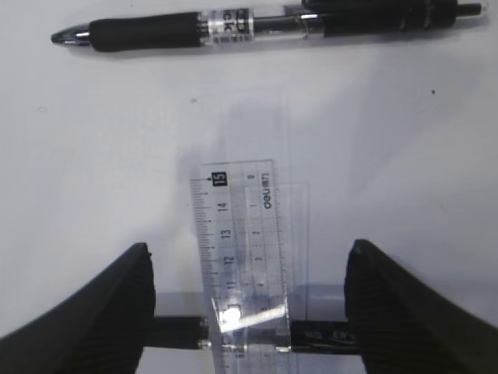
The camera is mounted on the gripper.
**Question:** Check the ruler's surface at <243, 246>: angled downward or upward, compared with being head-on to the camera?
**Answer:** Down

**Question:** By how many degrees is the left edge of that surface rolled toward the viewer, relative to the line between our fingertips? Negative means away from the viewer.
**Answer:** -5

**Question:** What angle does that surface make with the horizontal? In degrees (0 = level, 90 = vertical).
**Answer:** 10 deg

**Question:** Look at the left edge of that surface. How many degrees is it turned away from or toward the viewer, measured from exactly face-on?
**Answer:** 4 deg away

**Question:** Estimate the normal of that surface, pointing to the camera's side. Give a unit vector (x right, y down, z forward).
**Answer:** [-0.05, 0.33, -0.94]

